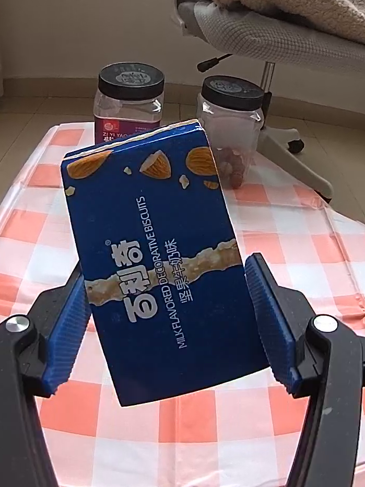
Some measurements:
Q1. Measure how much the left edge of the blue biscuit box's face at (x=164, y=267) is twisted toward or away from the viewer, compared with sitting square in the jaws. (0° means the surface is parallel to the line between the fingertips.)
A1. 0 degrees.

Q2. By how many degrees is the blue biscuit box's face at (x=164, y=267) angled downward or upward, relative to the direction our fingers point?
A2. 25 degrees up.

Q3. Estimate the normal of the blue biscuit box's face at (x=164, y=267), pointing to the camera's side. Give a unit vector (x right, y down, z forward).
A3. (0.04, 0.02, -1.00)

